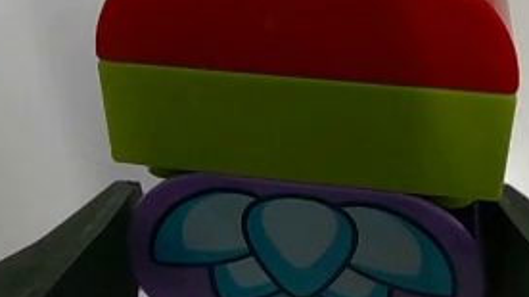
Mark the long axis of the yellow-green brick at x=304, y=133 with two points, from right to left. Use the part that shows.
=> x=511, y=154 and x=94, y=113
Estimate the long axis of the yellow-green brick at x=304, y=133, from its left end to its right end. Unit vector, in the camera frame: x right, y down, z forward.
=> [0.98, 0.10, -0.17]
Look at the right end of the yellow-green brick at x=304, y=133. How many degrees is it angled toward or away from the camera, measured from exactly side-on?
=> toward by 8°
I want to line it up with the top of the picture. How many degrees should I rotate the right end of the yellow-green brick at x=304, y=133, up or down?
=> turn it up by 6°
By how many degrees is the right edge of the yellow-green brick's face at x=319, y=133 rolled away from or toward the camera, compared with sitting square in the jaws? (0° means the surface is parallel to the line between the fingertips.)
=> toward by 8°
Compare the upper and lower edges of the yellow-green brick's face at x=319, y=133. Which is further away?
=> lower
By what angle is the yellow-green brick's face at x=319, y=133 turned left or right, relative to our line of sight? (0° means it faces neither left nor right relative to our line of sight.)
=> left by 9°
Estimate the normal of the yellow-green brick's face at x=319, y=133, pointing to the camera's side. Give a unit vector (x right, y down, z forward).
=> [-0.20, 0.54, -0.82]
